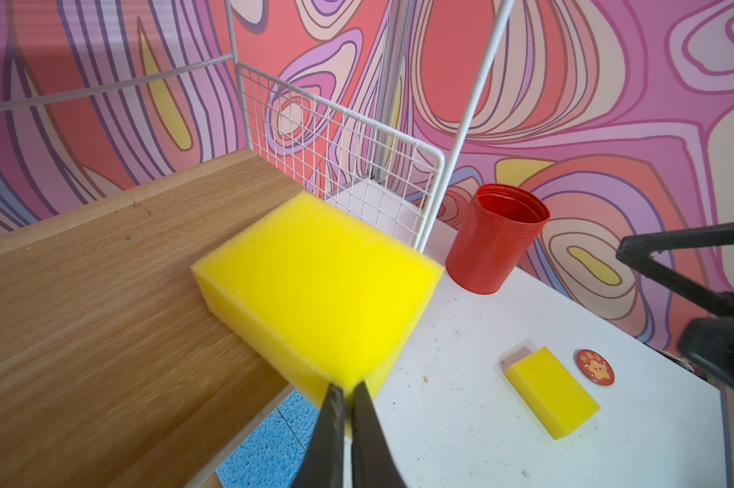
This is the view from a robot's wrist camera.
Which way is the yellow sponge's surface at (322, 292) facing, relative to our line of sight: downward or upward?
upward
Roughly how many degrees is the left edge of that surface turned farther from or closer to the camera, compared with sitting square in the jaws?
2 degrees closer to the camera
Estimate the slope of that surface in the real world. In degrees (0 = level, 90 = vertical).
2 degrees
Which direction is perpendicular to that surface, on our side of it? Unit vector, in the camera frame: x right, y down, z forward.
[0.10, -0.73, -0.68]
